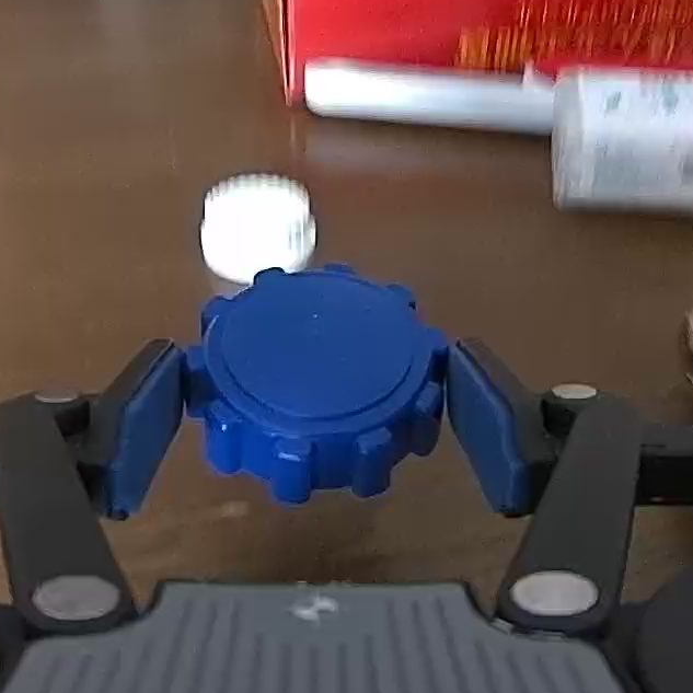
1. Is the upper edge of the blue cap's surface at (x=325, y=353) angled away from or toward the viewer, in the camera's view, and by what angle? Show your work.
Normal (right, down, forward): (0.02, -0.64, -0.77)
Result: 39 deg away
